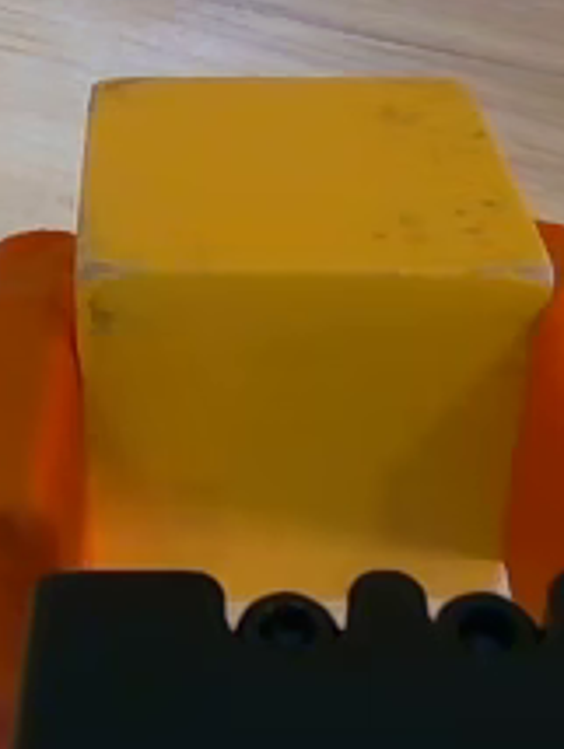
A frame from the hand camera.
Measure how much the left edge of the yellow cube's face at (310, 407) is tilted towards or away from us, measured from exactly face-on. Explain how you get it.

Normal (right, down, forward): (0.05, 0.61, -0.79)
Result: 5° towards

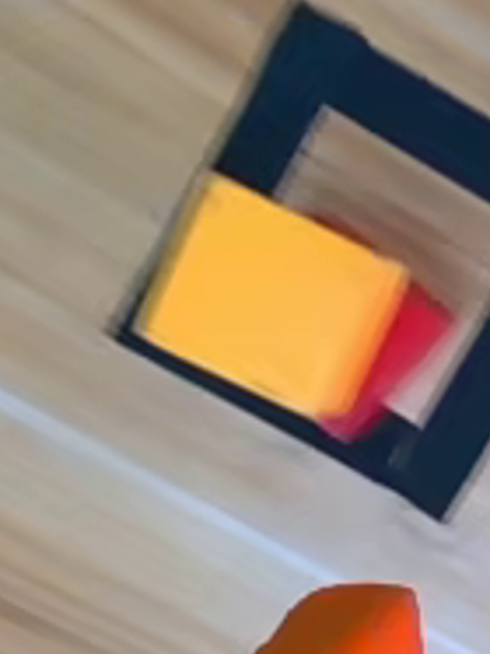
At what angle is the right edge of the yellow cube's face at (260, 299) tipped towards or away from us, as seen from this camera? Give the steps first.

Normal (right, down, forward): (-0.25, 0.00, -0.97)
Result: 14° towards

